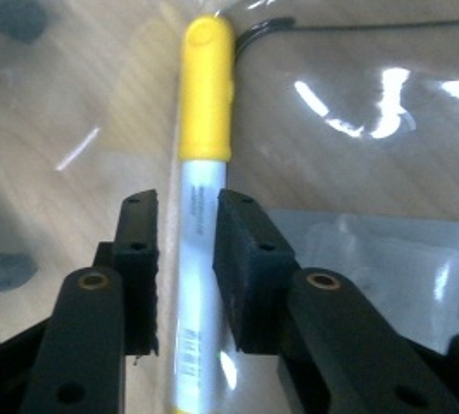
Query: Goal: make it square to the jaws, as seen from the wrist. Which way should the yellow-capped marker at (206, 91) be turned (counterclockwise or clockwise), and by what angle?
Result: turn it counterclockwise by 3 degrees
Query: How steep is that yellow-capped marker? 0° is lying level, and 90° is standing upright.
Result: 0 degrees
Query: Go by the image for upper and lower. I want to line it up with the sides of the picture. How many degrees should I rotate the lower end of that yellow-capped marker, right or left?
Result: turn it right by 3 degrees
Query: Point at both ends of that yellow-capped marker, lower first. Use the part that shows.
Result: (202, 160) and (211, 16)
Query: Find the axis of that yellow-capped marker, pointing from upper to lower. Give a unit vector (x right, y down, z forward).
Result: (-0.07, 1.00, 0.06)
